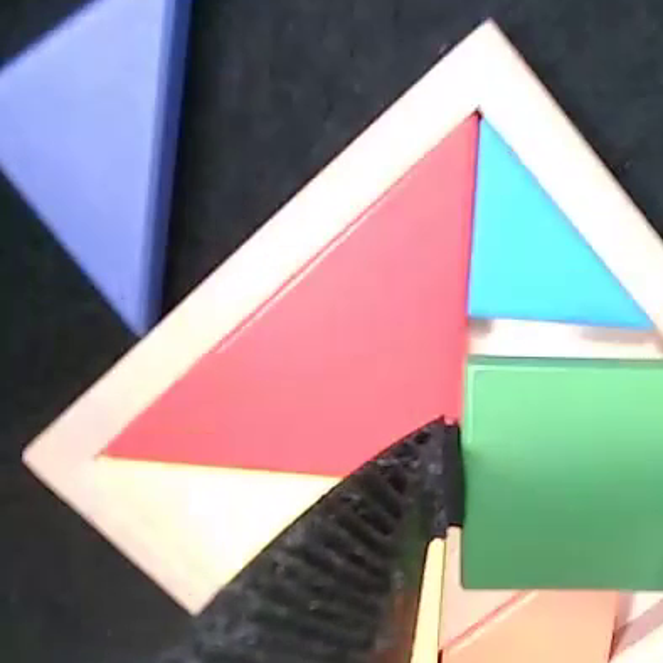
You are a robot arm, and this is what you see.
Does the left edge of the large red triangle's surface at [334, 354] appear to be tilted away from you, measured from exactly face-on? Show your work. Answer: Normal (right, down, forward): [-0.22, 0.28, -0.93]
Result: Yes
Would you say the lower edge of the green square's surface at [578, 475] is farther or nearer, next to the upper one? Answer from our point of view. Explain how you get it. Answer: Normal (right, down, forward): [-0.24, 0.22, -0.95]
Result: Farther
